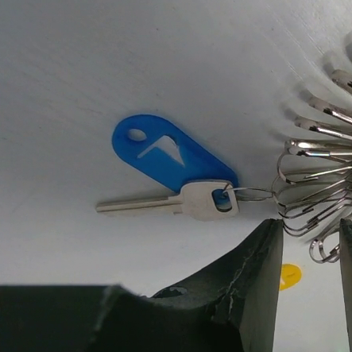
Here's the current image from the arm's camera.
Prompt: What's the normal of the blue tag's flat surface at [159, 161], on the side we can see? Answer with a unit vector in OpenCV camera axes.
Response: x=-0.09, y=0.65, z=-0.76

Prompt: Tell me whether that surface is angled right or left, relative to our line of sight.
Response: left

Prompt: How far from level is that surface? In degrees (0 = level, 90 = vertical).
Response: 4°

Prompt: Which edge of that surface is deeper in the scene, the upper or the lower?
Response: lower

